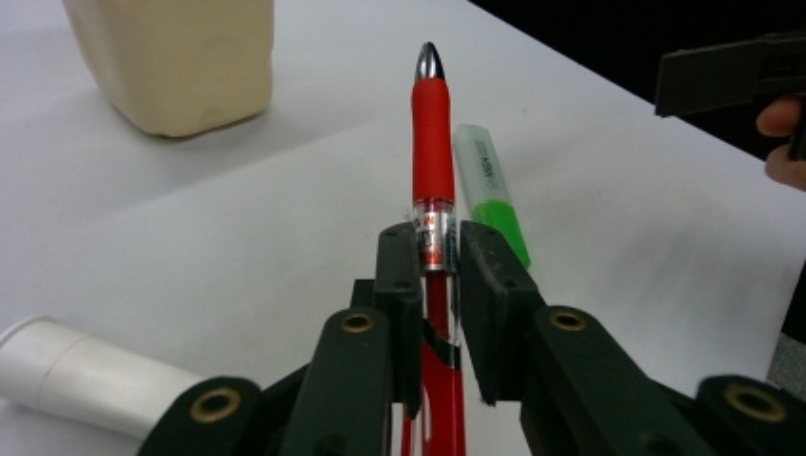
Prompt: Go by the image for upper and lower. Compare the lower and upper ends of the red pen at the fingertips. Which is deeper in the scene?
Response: upper

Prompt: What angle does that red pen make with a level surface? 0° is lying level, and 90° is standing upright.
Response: 29 degrees

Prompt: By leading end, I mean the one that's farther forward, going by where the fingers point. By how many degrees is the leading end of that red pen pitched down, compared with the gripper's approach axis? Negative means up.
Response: -60

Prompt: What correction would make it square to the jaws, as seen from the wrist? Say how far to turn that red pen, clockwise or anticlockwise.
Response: turn it clockwise by 2 degrees

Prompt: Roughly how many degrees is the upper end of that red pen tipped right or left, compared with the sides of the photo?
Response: left by 3 degrees

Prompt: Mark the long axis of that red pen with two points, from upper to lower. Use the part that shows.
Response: <427, 42> and <446, 455>

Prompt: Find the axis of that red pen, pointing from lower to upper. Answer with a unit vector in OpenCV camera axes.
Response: [-0.03, -0.97, 0.22]

